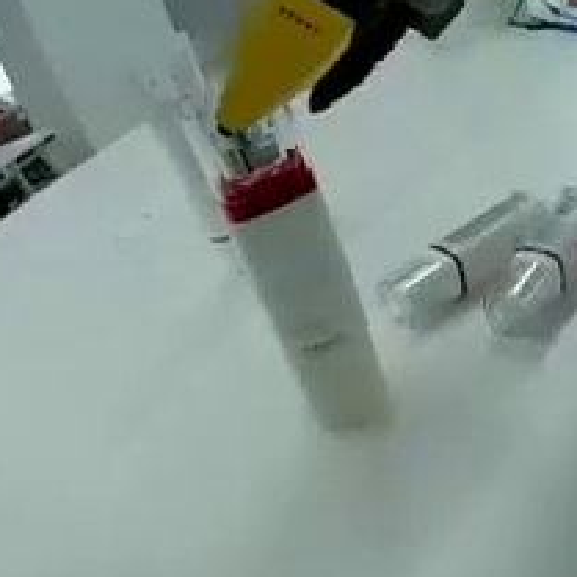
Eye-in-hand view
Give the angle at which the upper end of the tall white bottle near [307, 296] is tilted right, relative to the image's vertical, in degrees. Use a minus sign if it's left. -21
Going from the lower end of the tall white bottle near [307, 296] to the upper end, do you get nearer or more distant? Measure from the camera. Nearer.
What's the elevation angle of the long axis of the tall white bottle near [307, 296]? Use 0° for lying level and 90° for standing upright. 85 degrees.
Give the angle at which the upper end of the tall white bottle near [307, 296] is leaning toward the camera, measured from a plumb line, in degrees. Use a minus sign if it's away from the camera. -5
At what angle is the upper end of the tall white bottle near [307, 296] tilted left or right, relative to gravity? 1 degree right.
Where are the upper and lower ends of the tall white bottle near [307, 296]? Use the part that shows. [256, 162] and [358, 431]
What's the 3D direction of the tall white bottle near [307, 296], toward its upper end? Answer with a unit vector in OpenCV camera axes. [-0.33, -0.85, -0.41]
